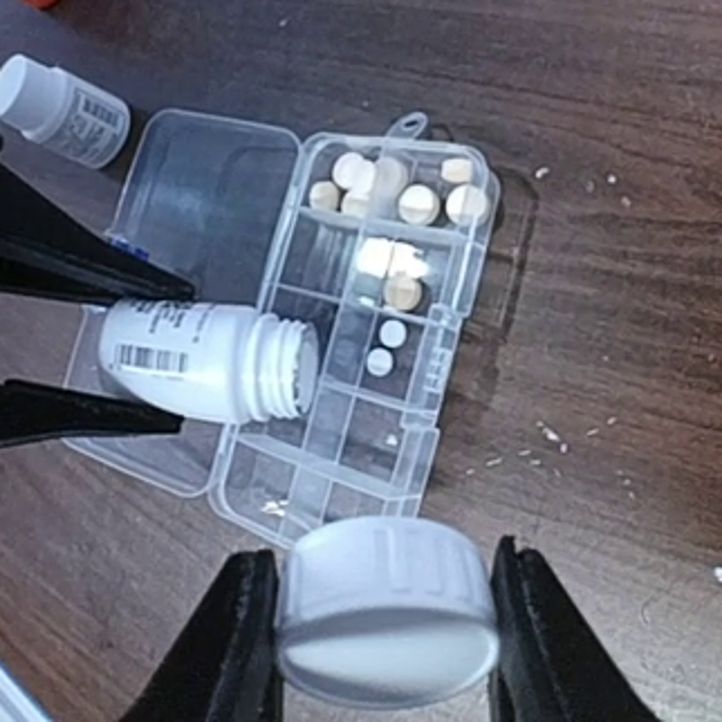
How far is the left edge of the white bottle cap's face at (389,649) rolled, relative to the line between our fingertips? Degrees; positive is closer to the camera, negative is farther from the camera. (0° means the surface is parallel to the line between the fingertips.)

2

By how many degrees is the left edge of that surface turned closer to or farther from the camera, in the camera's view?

closer to the camera by 4 deg

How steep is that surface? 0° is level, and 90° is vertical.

51 deg

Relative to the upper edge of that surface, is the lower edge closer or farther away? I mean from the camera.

farther away

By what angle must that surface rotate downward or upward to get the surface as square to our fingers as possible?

turn it downward by 4 deg

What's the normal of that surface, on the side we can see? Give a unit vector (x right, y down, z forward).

[0.01, 0.55, -0.84]

